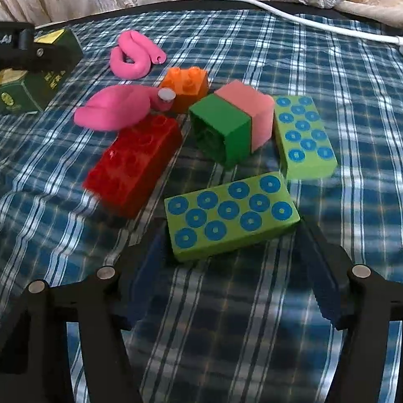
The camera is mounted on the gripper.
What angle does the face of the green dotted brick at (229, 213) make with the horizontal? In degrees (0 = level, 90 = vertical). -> 1 deg
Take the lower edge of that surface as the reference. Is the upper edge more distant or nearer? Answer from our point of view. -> more distant
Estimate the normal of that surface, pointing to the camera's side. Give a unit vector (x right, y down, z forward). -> x=-0.15, y=-0.45, z=-0.88
